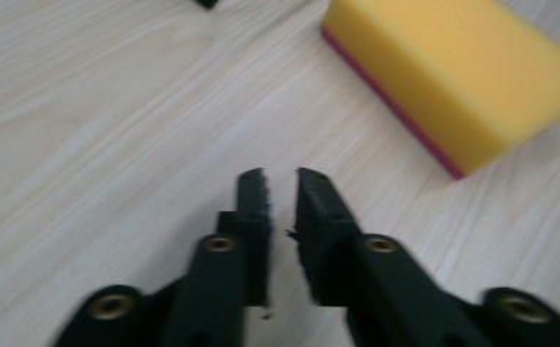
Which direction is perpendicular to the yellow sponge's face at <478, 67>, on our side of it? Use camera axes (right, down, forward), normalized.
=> [0.11, -0.43, -0.89]
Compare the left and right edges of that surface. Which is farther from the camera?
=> Right.
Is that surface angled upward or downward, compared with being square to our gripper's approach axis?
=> Up.
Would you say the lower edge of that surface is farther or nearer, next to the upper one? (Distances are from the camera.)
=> Nearer.
